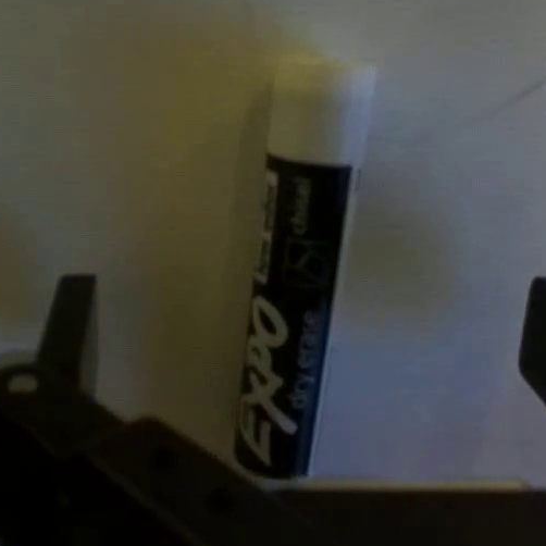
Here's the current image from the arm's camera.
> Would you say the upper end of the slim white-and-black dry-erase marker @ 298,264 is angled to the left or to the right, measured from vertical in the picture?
Right.
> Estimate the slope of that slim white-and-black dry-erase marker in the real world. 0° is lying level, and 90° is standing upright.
1°.
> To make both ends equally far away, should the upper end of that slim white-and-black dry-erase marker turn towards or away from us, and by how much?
Turn it away from us by 17°.
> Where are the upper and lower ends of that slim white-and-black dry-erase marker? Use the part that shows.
331,59 and 264,476
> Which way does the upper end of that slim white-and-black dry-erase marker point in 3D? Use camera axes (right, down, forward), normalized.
[0.15, -0.94, -0.29]
